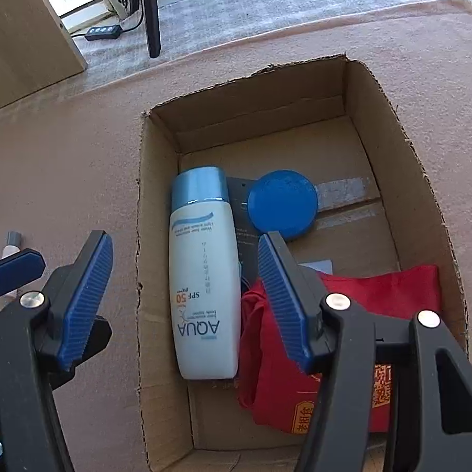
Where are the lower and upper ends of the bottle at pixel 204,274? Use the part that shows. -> 208,380 and 198,167
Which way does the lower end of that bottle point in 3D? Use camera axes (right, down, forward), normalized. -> x=0.09, y=0.94, z=-0.33
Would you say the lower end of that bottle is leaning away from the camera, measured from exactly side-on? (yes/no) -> no
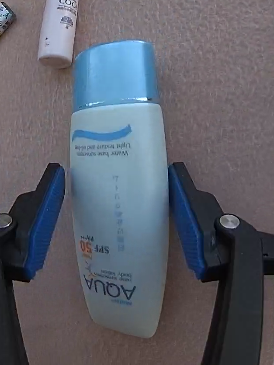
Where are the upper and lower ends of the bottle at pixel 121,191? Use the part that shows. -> 112,41 and 129,338
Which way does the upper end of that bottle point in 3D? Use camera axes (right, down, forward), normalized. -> x=-0.06, y=-0.99, z=-0.13
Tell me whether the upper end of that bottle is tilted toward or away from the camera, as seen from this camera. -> toward
